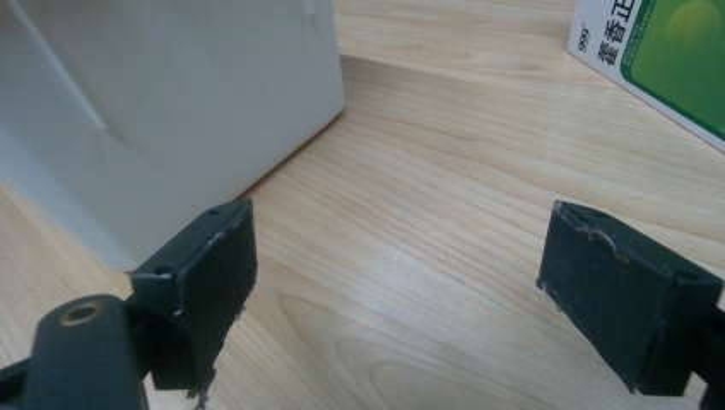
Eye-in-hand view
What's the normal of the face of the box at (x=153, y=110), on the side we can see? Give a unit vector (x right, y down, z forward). (0.82, 0.38, -0.43)
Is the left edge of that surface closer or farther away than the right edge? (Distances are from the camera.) Closer.
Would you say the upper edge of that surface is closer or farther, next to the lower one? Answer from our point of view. Closer.
